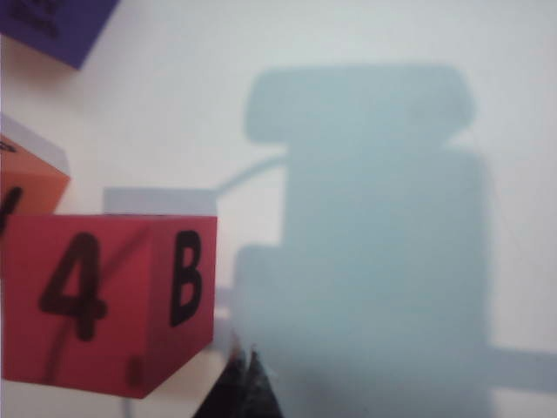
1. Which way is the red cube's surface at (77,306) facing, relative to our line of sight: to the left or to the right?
to the left
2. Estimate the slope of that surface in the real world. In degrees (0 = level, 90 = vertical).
0°
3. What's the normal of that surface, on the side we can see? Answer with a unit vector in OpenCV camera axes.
[-0.22, -0.03, -0.98]
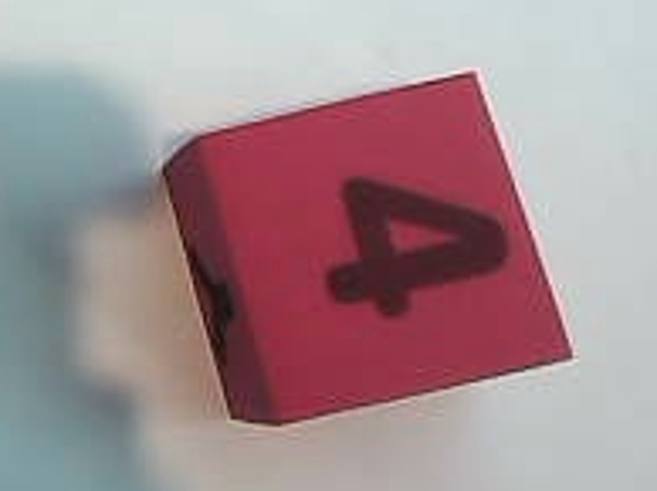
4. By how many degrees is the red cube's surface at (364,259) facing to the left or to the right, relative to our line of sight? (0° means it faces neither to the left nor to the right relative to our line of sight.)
to the right by 14°
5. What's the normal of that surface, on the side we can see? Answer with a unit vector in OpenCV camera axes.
[0.22, -0.09, -0.97]
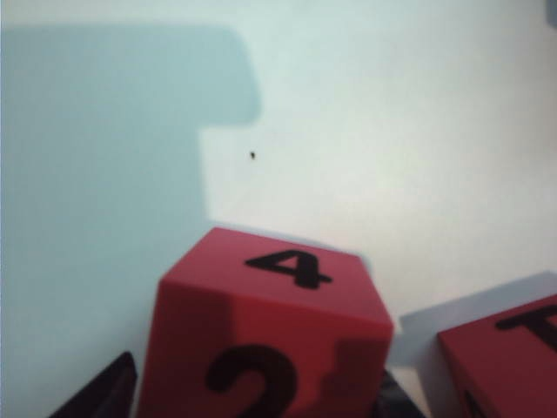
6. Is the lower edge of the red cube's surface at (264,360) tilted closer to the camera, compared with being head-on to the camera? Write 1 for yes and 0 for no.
0
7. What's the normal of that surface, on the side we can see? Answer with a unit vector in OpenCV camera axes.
[-0.02, 0.15, -0.99]
